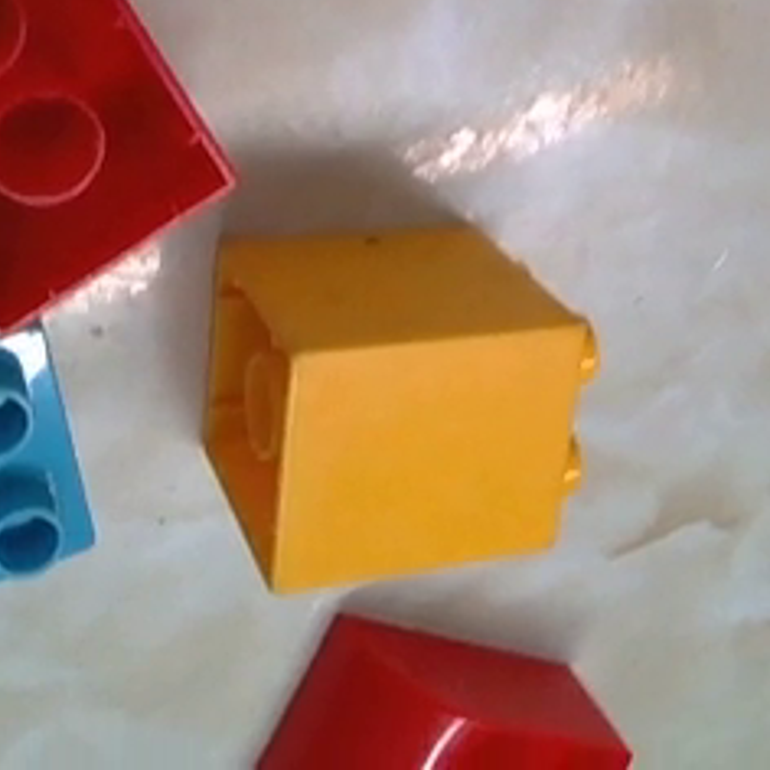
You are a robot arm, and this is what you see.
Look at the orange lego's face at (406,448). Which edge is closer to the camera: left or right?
left
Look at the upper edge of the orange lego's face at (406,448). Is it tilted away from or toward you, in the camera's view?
toward
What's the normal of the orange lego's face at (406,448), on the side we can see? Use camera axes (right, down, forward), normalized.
x=0.37, y=0.49, z=-0.79
